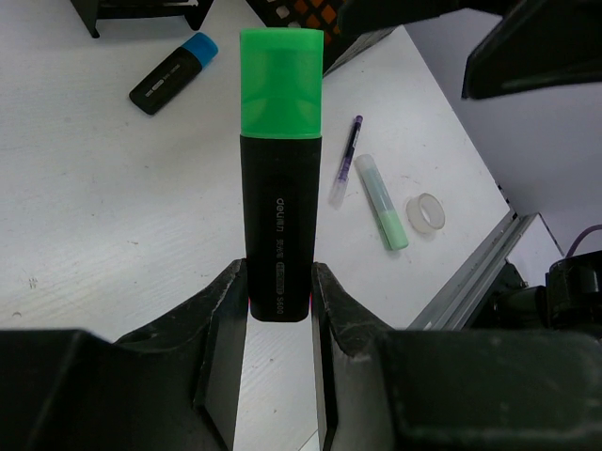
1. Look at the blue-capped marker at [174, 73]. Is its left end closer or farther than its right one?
Closer.
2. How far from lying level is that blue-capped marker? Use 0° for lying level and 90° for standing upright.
4°.
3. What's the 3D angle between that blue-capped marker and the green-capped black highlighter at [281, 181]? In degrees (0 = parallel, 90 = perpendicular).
61°.
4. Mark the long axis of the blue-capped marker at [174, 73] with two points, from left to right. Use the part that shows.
[138, 107] and [211, 39]
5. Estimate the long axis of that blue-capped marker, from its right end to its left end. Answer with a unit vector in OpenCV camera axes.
(-0.40, 0.75, -0.53)
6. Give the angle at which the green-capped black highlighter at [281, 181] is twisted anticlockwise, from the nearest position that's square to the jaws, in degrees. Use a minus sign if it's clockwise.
-1
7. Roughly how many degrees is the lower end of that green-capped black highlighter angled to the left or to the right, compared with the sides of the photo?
0°.
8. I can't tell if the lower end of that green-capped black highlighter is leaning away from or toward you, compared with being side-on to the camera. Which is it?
Away from me.
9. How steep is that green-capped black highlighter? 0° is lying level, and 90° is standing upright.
37°.
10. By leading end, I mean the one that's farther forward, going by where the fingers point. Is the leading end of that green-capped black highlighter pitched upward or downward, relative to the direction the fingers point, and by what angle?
63° upward.
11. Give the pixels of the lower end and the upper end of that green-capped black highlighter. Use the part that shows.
[282, 321] and [281, 28]
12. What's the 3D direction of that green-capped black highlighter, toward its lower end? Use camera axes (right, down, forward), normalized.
(-0.02, 0.92, 0.39)
